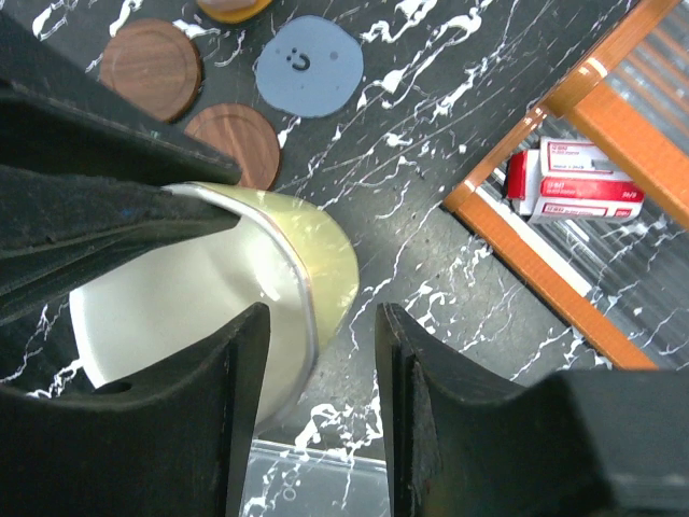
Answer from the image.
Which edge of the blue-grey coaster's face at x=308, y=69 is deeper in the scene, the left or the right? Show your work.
Normal (right, down, forward): x=-0.09, y=0.02, z=-1.00
Result: Left
